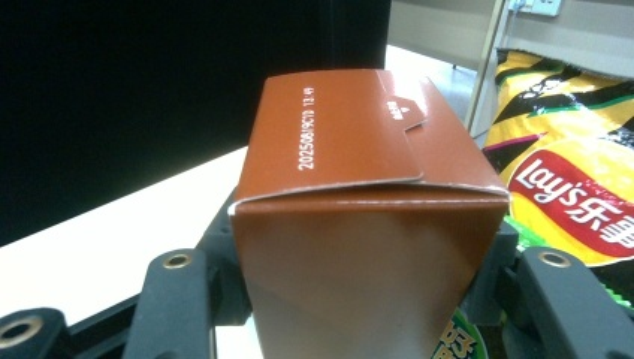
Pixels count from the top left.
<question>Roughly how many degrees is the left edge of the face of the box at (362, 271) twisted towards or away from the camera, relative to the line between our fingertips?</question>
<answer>1 degree towards</answer>
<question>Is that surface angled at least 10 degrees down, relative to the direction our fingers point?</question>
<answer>Yes</answer>
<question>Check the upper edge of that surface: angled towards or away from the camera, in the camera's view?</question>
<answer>Towards</answer>
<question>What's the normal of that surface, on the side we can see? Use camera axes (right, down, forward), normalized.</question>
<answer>(0.02, 0.60, -0.80)</answer>
